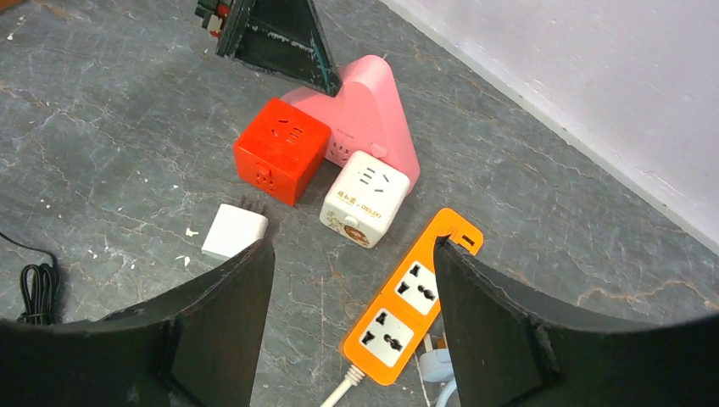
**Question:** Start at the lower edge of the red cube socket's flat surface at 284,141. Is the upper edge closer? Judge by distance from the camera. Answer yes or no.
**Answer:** no

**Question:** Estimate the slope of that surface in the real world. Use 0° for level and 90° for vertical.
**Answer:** 1 degree

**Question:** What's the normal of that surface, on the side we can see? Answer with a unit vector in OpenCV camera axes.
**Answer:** (0.17, -0.33, -0.93)

